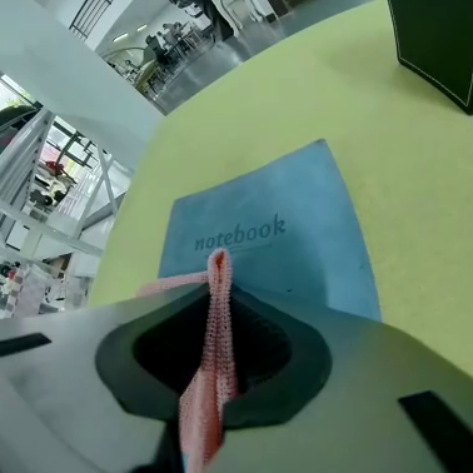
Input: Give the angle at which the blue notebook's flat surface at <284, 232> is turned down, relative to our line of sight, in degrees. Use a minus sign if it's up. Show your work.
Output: Normal (right, down, forward): (-0.54, -0.30, -0.79)
Result: -19
